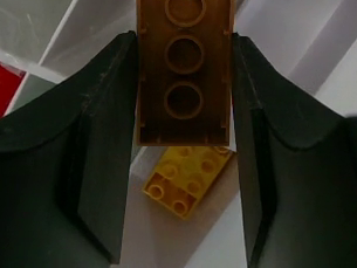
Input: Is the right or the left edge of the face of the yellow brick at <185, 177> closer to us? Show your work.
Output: Normal (right, down, forward): [-0.25, 0.37, -0.90]
Result: right
